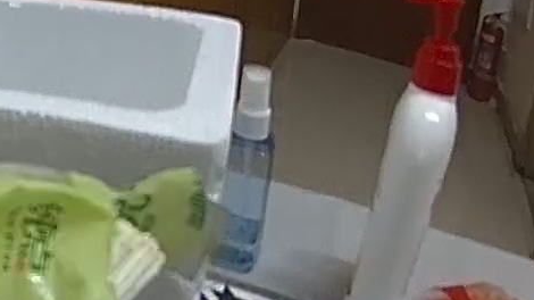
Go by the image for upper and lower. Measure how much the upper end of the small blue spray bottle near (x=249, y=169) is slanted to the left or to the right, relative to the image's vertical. right by 5°
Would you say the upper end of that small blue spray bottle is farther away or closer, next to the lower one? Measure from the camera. closer
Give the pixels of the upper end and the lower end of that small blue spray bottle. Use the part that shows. (x=255, y=64) and (x=237, y=275)
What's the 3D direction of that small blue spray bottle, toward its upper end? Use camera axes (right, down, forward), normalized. x=0.09, y=-0.93, z=-0.36
